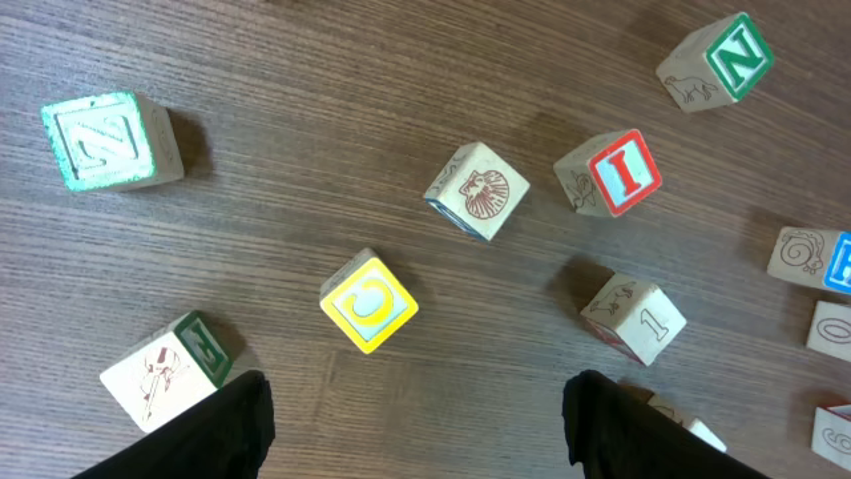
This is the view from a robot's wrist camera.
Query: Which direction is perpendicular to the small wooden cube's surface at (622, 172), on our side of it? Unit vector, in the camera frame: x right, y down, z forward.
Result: (0.19, 0.12, -0.97)
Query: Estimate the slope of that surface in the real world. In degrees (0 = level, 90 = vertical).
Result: 1°
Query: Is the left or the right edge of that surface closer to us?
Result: the left edge
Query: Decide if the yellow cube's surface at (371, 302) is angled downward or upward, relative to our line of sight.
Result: downward
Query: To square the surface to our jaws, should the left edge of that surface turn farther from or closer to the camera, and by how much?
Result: turn it 13° farther from the camera
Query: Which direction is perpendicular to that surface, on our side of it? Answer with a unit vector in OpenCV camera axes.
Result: (0.22, 0.14, -0.97)
